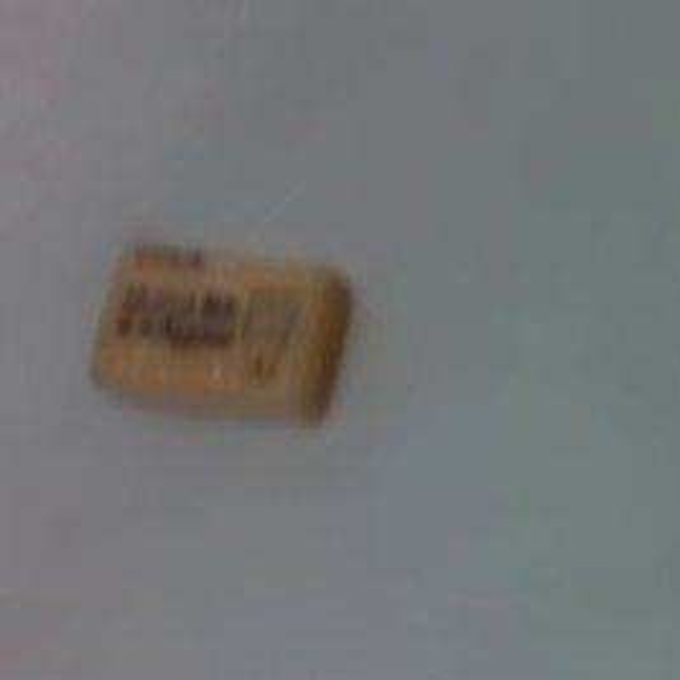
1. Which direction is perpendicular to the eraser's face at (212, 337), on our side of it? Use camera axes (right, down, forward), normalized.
(-0.31, -0.23, -0.92)
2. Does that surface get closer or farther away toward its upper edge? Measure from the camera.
Farther away.
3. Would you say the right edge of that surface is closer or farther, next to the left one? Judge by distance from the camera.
Closer.
